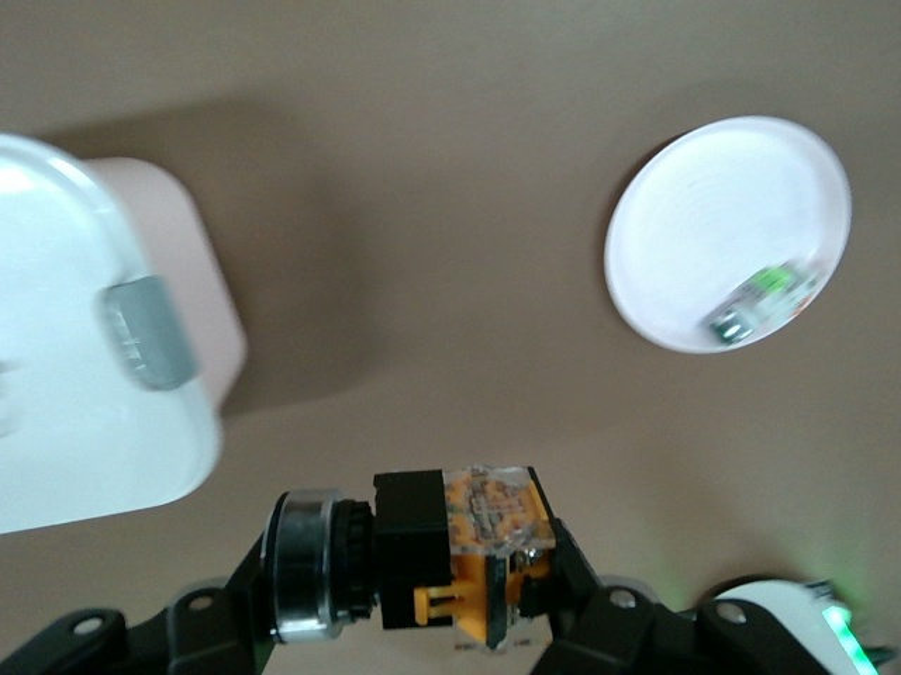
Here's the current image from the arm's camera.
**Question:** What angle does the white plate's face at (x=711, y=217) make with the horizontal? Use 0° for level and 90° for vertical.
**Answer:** 1 degree

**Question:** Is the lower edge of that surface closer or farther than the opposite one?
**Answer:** farther

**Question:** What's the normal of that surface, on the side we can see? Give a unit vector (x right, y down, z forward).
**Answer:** [0.00, 0.42, -0.91]

